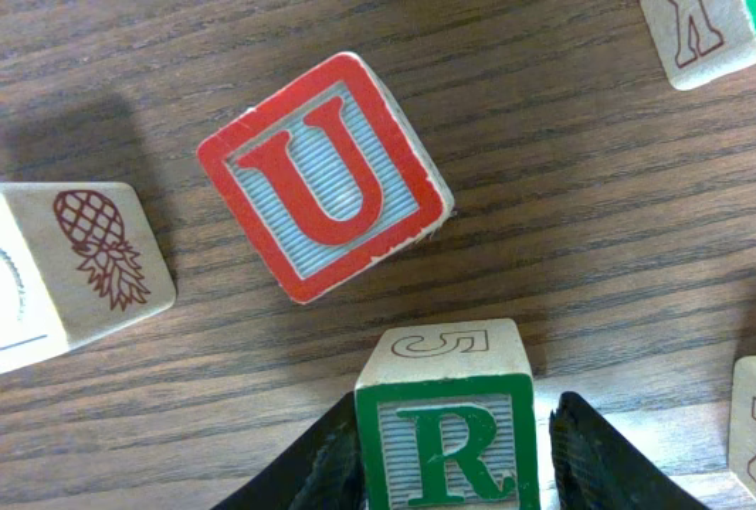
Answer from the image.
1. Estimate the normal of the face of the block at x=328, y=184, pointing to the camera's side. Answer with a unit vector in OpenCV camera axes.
x=-0.21, y=0.18, z=-0.96
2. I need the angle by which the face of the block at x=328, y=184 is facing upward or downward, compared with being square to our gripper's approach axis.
upward by 16°
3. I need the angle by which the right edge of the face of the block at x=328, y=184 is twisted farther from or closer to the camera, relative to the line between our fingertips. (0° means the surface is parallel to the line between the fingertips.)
closer to the camera by 2°
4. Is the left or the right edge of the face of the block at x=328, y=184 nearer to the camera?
the right edge
